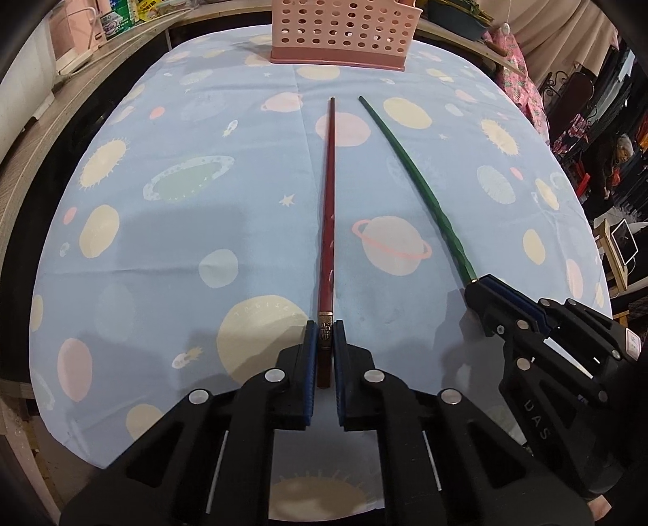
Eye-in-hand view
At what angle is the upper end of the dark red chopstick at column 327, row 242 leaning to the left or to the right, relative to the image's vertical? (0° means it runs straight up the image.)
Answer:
Right by 2 degrees
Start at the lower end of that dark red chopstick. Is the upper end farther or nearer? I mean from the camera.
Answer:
Farther
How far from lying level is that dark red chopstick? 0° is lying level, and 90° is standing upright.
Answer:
1 degree
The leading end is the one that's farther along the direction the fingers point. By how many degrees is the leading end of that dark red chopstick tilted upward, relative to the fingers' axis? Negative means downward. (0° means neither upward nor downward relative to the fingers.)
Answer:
52
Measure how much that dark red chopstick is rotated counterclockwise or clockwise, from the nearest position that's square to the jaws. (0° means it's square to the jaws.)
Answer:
CW by 2 degrees
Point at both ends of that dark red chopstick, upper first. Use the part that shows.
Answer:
column 332, row 97 and column 322, row 388
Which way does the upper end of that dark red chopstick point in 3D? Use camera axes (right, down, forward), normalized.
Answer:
(0.04, -0.92, 0.38)
